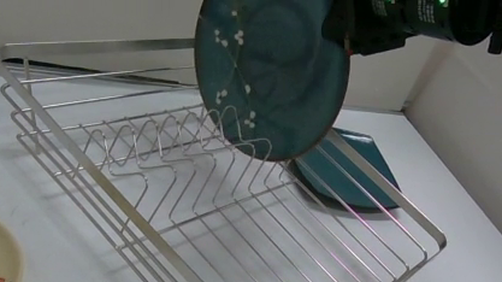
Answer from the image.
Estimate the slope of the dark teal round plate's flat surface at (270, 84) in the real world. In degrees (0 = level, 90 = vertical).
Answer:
83°
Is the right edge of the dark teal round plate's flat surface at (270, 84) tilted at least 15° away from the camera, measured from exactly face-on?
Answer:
no
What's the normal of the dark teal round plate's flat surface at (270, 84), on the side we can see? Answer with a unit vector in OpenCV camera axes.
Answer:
x=-0.63, y=0.10, z=-0.77
